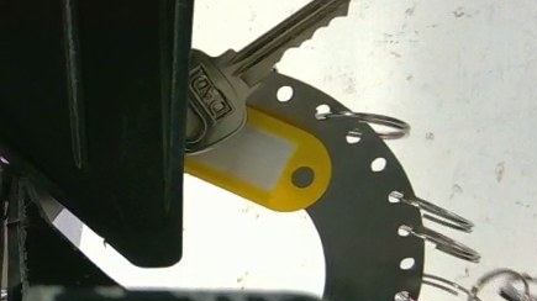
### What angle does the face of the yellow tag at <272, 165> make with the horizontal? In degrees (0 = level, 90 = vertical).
80 degrees

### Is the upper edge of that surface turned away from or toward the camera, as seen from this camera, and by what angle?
Toward the camera by 14 degrees

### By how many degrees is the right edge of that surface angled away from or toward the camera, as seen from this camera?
Away from the camera by 28 degrees

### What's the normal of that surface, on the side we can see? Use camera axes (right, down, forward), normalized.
[0.45, 0.18, -0.87]

